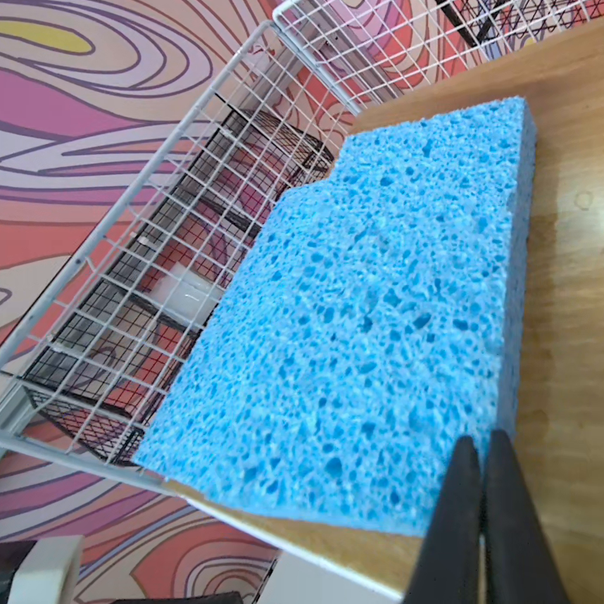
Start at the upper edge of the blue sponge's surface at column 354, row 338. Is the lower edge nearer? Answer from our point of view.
Yep.
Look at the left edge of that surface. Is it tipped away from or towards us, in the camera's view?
Away.
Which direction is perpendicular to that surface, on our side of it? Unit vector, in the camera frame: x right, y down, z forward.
(-0.71, -0.47, -0.53)
